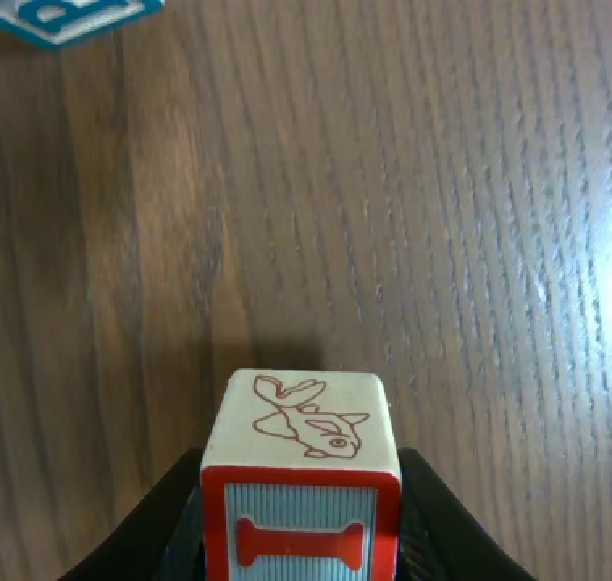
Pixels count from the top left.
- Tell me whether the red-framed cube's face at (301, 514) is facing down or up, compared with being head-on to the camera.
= down
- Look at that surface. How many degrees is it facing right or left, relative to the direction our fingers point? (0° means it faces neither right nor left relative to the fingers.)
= 2° left
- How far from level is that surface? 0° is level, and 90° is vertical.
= 10°
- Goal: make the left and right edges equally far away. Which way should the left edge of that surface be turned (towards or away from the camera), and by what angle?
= turn it 2° towards the camera
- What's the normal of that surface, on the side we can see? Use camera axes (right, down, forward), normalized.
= (-0.02, 0.29, -0.96)
